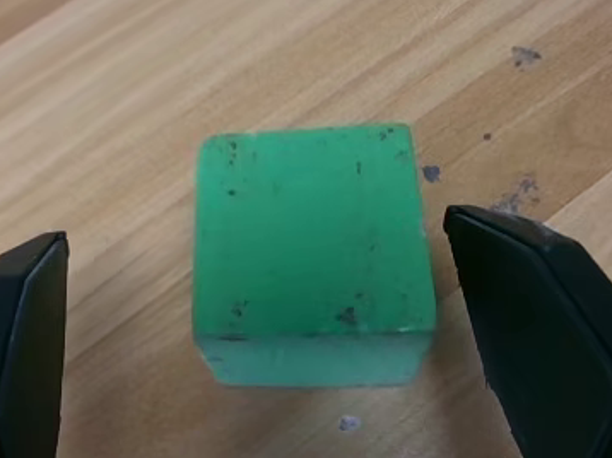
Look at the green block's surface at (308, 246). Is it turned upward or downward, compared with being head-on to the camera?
upward

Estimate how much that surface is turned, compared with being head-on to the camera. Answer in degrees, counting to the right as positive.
0

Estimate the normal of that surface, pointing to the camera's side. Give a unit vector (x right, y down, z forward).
[-0.01, -0.42, -0.91]

